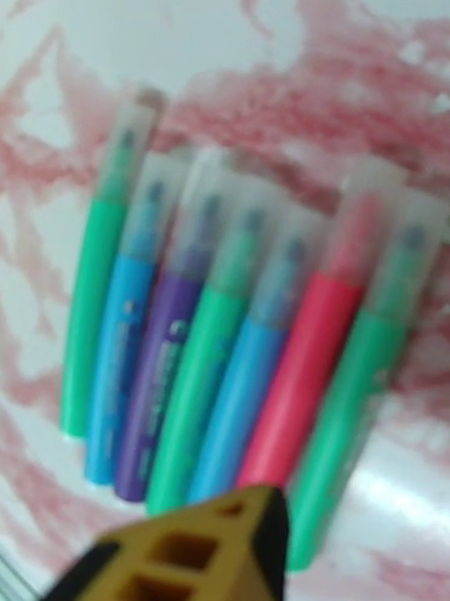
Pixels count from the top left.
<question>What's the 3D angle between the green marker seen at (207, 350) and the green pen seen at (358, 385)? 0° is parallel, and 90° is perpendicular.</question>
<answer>2°</answer>
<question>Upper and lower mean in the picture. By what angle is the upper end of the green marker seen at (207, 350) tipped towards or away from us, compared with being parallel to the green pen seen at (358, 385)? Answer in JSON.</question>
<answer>{"direction": "towards", "degrees": 2}</answer>
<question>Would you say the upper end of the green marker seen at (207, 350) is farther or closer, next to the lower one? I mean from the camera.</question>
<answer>closer</answer>
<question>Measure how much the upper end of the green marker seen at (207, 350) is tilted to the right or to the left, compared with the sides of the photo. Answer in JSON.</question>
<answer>{"direction": "right", "degrees": 17}</answer>
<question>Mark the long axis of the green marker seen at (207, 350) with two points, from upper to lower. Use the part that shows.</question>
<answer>(267, 181) and (162, 518)</answer>
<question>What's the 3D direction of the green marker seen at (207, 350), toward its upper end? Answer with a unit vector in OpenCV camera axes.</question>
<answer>x=0.32, y=-0.92, z=-0.23</answer>
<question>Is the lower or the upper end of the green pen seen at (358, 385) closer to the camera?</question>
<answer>the upper end</answer>
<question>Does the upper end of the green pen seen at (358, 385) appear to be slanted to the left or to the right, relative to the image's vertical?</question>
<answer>right</answer>
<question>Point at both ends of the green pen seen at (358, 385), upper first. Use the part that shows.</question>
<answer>(429, 194) and (288, 570)</answer>
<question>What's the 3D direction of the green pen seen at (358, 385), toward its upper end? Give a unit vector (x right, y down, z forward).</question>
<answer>x=0.31, y=-0.93, z=-0.19</answer>
